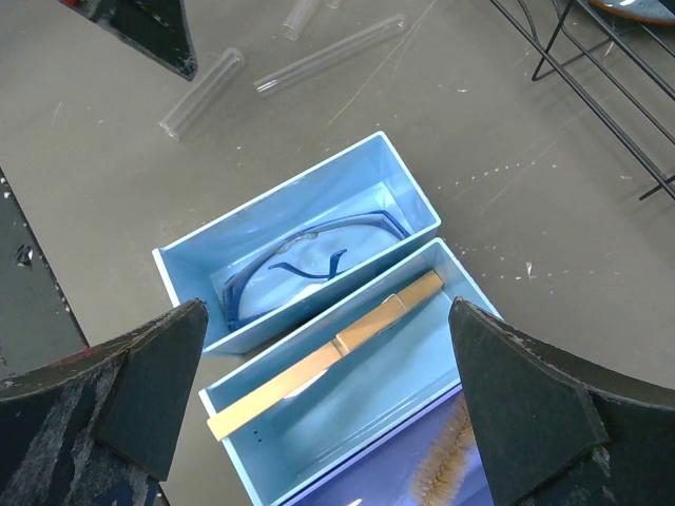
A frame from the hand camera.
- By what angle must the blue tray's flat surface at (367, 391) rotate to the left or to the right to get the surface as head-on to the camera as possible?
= Turn it 3 deg to the right
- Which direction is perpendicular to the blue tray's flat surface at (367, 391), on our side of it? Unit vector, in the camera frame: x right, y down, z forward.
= [-0.12, -0.26, -0.96]
